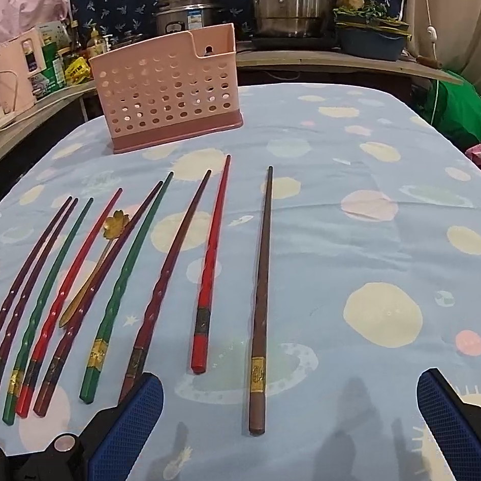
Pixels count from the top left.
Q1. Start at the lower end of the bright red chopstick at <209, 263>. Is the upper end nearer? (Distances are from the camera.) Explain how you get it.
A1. Ends: upper <229, 154>; lower <197, 374>
Axis, lower to upper (right, down, forward): x=0.04, y=-0.65, z=0.76
Result: nope

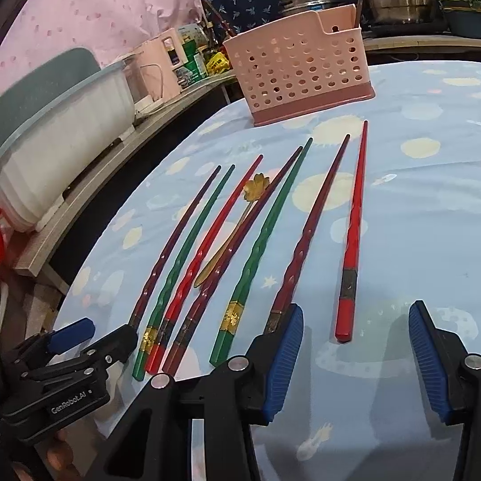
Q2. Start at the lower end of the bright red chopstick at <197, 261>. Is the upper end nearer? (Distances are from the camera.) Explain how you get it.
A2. Ends: upper <262, 155>; lower <150, 374>
Axis, lower to upper (right, down, forward): x=0.36, y=-0.73, z=0.58
Result: nope

